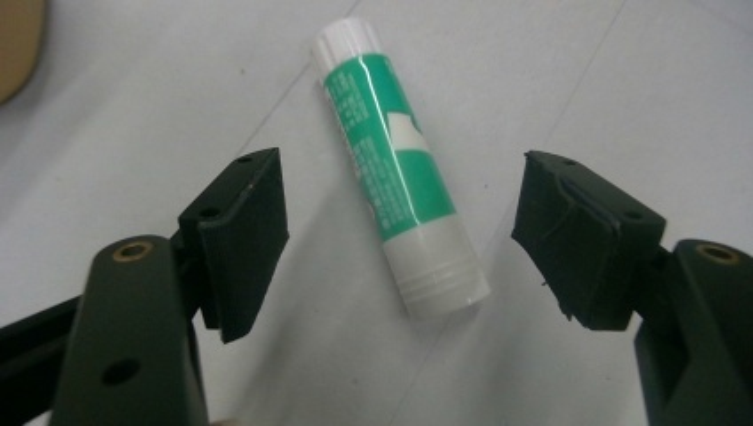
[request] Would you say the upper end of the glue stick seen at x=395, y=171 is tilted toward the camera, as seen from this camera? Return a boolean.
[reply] False
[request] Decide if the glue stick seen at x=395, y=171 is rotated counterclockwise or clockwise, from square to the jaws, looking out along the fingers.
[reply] Counterclockwise.
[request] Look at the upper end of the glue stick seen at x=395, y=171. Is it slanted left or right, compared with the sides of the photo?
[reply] Left.
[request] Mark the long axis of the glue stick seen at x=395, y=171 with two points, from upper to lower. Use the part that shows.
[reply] x=334, y=21 and x=453, y=312
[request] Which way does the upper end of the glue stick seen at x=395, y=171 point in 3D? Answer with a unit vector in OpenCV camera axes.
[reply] [-0.36, -0.92, 0.17]
